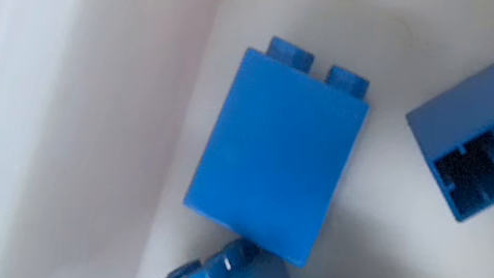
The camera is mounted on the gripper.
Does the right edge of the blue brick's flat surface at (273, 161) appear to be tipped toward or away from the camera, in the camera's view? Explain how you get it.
Normal (right, down, forward): [-0.21, 0.04, -0.98]
Result: toward
